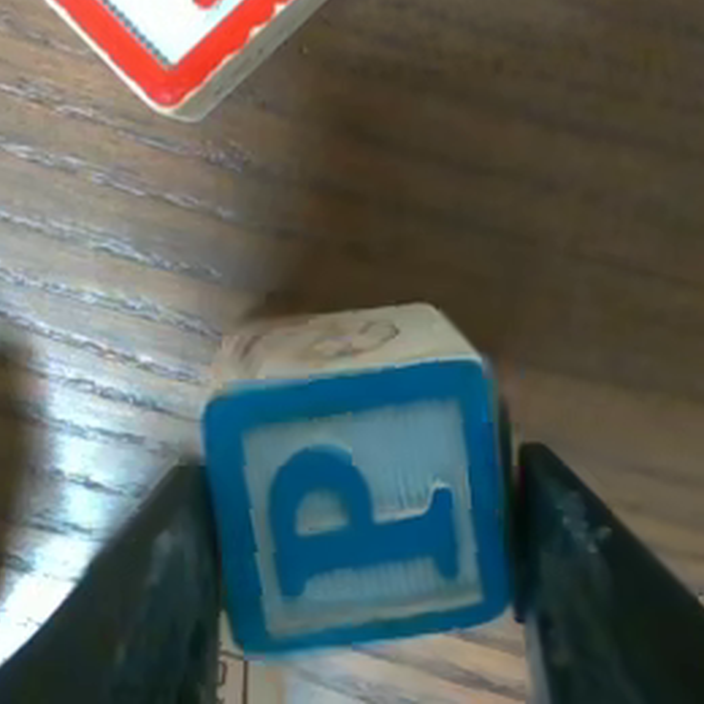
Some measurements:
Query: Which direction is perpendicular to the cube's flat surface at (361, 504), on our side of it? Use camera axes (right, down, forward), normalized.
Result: x=0.04, y=0.16, z=-0.99
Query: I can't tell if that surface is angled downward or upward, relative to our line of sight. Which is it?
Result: Downward
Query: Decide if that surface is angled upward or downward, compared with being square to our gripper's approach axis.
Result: Upward
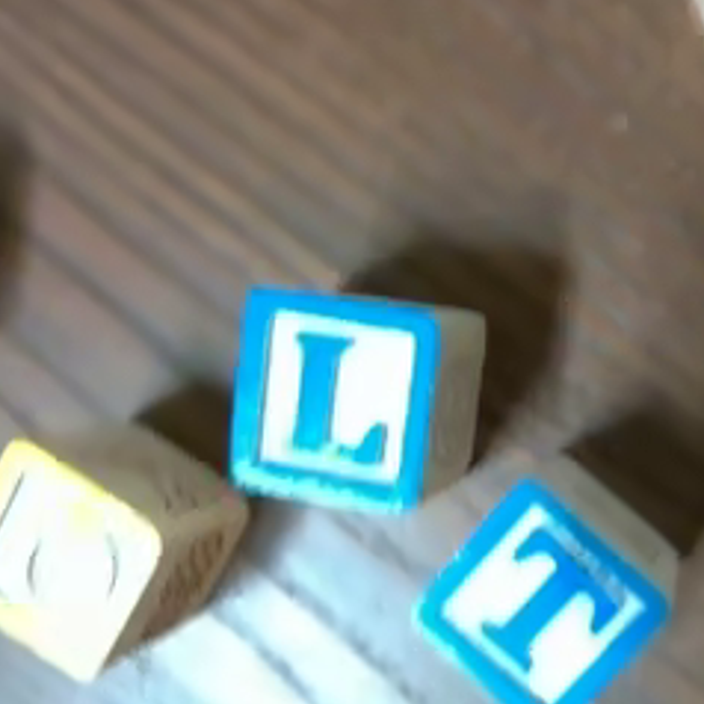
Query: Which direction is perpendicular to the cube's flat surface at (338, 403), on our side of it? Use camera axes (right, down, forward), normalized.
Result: x=-0.35, y=0.02, z=-0.94
